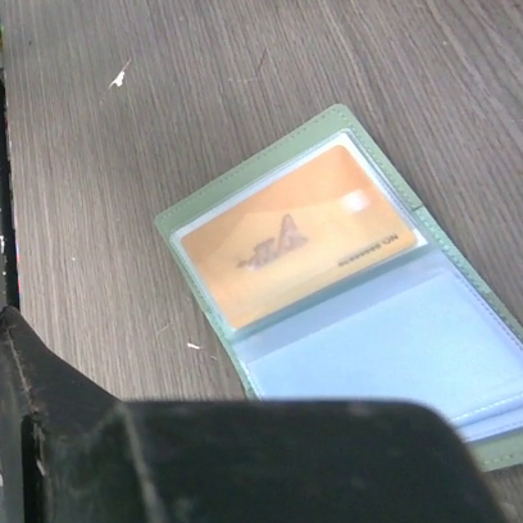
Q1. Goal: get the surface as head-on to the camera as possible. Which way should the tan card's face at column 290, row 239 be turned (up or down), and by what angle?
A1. Turn it down by 3°.

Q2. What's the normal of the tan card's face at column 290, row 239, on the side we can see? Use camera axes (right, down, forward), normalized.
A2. x=-0.14, y=-0.01, z=-0.99

